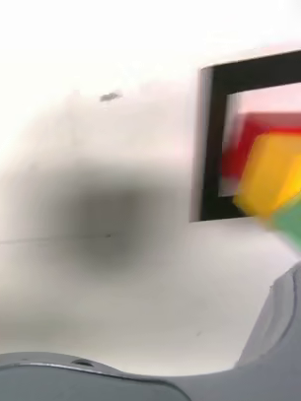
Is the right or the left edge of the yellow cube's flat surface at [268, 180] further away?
left
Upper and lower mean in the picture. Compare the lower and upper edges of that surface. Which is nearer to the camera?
lower
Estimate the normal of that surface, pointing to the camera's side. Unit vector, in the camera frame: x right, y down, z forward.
x=-0.96, y=-0.09, z=-0.26
